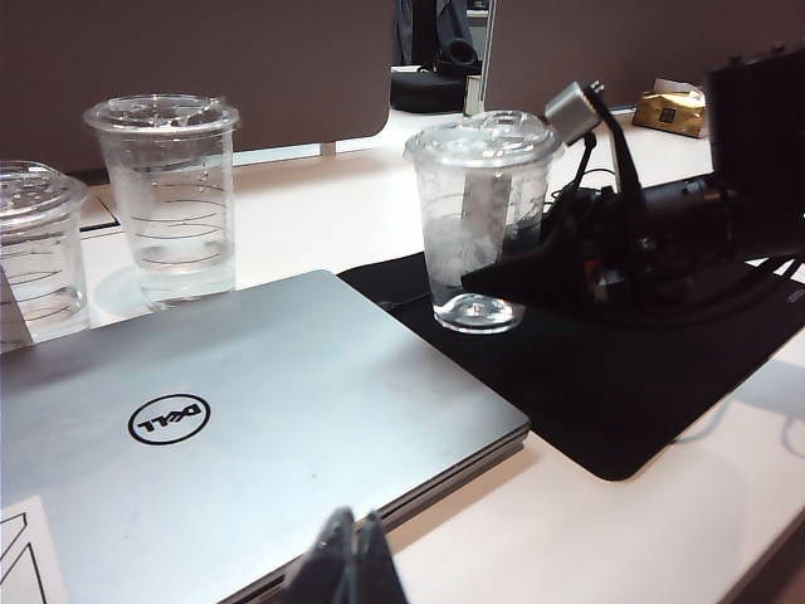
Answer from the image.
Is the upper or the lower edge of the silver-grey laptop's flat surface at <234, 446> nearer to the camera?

the lower edge

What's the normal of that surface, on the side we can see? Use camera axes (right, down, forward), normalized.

x=0.05, y=-0.87, z=-0.49

